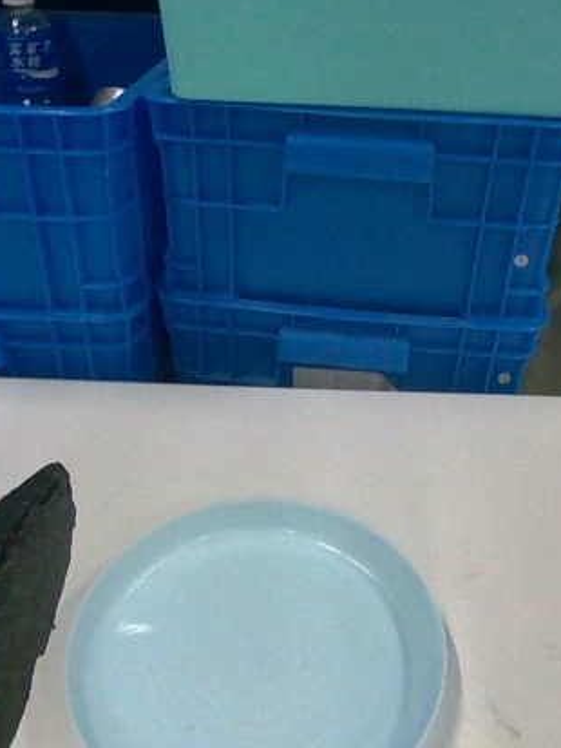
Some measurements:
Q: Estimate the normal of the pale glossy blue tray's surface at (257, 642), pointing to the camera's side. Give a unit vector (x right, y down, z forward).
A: [0.02, -0.84, -0.55]
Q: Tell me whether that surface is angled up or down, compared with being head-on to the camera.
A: Up
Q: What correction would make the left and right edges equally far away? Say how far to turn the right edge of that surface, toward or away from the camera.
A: 0°
